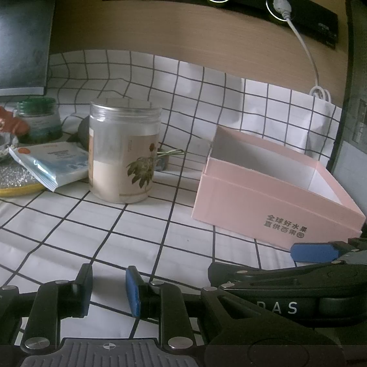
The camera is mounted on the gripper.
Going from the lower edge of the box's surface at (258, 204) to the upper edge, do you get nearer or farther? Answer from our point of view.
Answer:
Nearer
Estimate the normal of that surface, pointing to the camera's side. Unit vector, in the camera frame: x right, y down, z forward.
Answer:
(-0.20, 0.36, -0.91)
